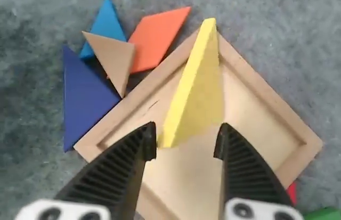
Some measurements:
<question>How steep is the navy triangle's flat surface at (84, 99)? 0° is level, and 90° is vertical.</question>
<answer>5 degrees</answer>
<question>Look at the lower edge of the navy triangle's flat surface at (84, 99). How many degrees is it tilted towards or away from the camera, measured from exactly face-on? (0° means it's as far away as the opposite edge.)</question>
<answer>1 degree away</answer>
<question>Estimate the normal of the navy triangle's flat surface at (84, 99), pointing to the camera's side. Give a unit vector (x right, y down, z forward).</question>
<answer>(0.15, 0.06, -0.99)</answer>
